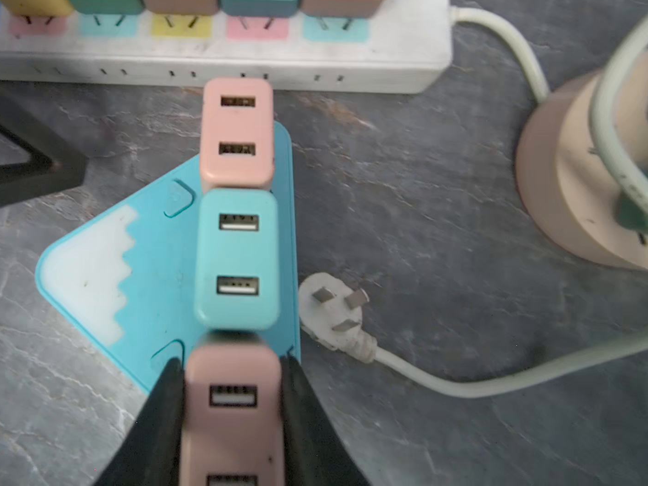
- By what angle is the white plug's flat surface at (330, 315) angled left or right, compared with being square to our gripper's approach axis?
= 2° left
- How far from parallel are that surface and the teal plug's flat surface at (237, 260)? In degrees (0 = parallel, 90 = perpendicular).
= 8°
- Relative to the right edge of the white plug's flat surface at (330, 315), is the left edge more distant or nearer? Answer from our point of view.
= nearer
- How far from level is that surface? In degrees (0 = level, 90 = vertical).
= 2°
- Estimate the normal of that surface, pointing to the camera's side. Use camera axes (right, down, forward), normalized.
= [0.27, -0.07, -0.96]
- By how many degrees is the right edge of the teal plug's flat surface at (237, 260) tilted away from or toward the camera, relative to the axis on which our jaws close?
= 3° away from the camera
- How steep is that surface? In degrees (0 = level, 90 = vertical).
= 10°
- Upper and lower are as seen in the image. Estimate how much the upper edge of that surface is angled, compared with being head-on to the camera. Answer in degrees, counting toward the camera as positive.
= -7
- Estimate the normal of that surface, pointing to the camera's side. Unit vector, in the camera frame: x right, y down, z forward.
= [0.34, -0.18, -0.92]
